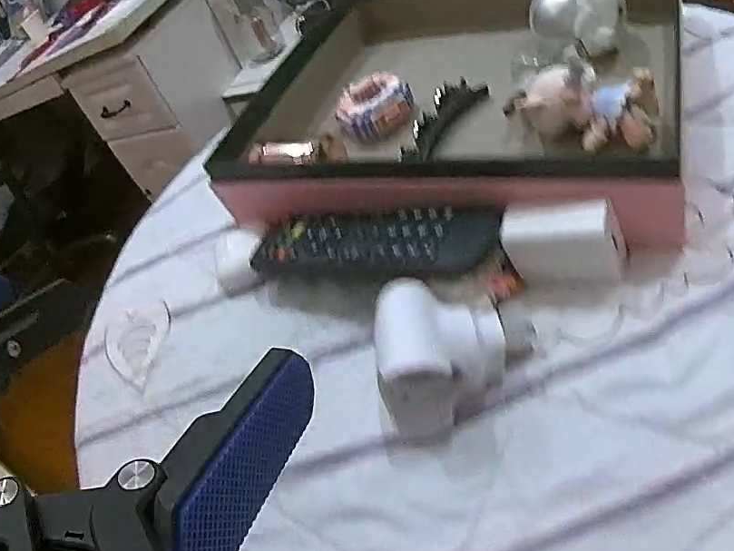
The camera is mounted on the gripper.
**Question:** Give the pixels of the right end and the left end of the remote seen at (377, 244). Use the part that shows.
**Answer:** (504, 238) and (250, 249)

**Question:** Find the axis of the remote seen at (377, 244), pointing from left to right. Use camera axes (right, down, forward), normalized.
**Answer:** (0.81, -0.02, -0.58)

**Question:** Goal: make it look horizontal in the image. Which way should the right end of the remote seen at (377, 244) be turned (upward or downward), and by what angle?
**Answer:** Turn it 3 degrees down

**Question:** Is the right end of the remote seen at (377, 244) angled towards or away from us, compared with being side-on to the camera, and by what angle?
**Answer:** 36 degrees towards

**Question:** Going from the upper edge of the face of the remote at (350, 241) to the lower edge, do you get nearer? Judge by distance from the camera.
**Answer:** Yes

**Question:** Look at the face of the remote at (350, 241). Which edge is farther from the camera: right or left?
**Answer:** Left

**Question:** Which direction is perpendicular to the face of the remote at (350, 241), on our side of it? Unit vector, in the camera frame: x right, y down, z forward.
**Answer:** (-0.44, -0.68, -0.59)

